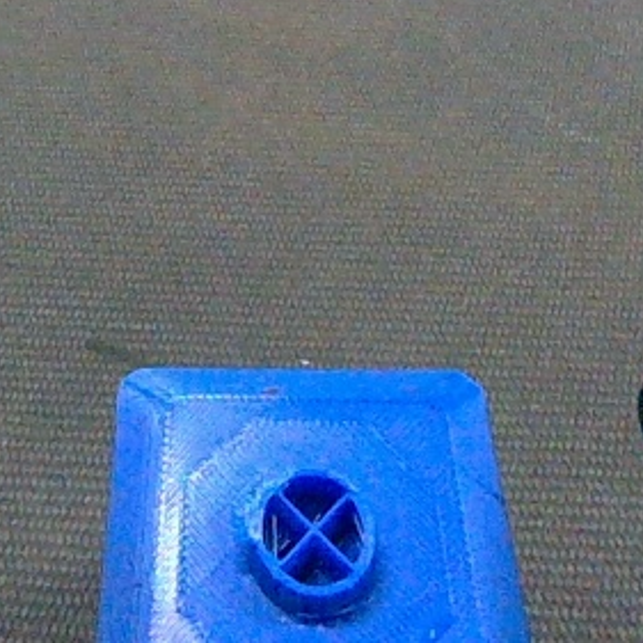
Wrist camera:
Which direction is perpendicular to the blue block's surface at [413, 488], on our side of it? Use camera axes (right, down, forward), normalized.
(0.13, -0.54, -0.83)

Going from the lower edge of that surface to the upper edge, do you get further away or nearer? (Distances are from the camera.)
Further away.

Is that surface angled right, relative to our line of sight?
Yes.

